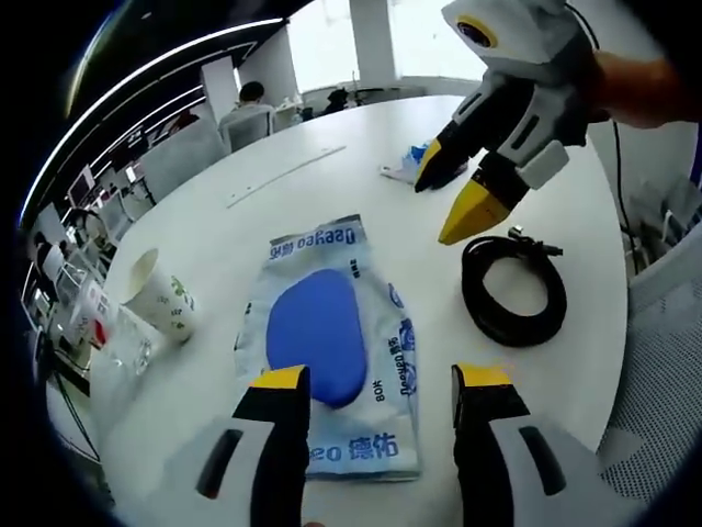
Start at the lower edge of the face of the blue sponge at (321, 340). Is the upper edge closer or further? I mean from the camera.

further

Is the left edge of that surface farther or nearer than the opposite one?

farther

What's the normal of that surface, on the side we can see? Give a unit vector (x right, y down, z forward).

[-0.15, -0.69, -0.71]

